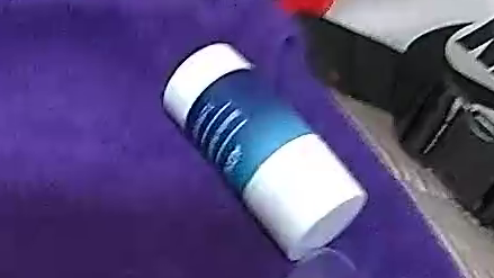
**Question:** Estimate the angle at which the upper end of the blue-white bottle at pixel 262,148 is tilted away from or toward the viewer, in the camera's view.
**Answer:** Away by 21 degrees.

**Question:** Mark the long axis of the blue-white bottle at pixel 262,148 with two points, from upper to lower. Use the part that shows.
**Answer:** 182,62 and 336,238

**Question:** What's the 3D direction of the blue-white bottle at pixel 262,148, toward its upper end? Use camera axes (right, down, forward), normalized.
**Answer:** (-0.62, -0.69, 0.38)

